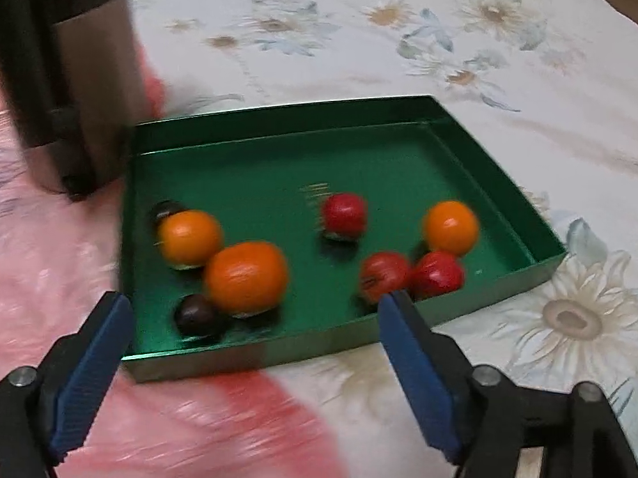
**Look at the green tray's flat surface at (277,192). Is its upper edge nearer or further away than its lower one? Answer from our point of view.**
further away

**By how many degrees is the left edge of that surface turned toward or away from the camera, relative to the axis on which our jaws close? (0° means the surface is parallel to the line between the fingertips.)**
1° away from the camera

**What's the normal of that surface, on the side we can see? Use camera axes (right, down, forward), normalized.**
x=0.10, y=-0.65, z=-0.75

